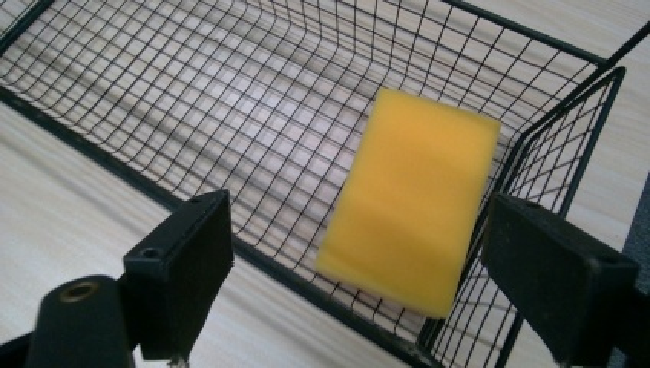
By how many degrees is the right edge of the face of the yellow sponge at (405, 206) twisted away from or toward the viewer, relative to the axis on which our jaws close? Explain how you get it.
Normal (right, down, forward): [-0.05, -0.29, -0.95]
Line between the fingertips: [1.00, 0.01, 0.01]
Result: 4 deg toward.
